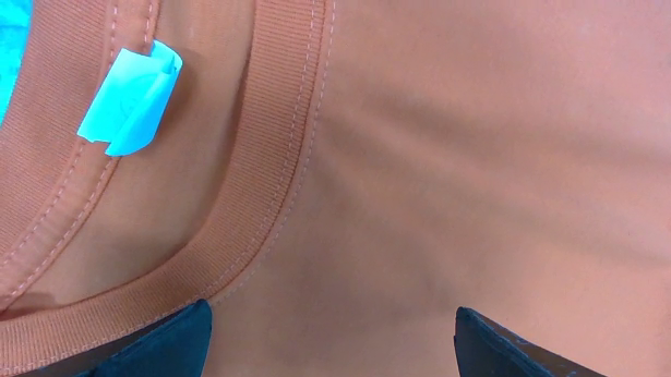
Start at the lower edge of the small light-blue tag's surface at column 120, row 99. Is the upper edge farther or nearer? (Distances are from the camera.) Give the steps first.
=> Normal (right, down, forward): x=0.33, y=0.48, z=-0.82
Result: nearer
